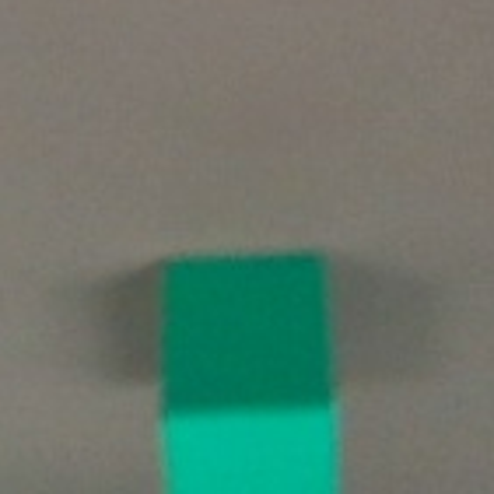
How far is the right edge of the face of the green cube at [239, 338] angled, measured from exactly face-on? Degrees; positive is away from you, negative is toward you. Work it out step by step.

Normal (right, down, forward): x=-0.07, y=-0.59, z=-0.80
Result: -5

